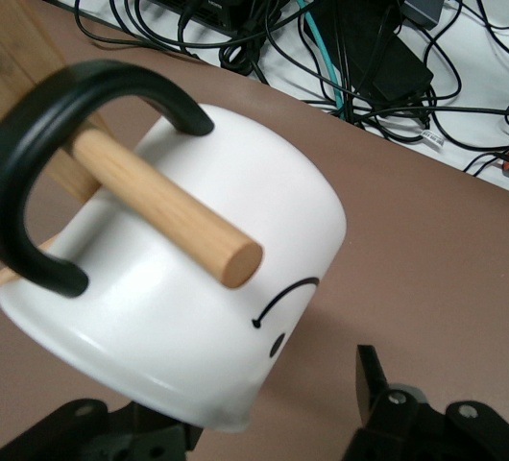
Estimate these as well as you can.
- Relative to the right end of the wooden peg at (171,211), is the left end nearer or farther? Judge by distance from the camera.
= Farther
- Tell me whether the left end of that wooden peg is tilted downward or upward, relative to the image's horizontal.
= Up
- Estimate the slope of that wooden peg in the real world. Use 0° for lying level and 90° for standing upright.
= 21°
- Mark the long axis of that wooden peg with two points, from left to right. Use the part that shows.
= (76,135) and (251,276)
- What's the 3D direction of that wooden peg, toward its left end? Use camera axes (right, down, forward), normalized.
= [-0.67, -0.48, 0.57]
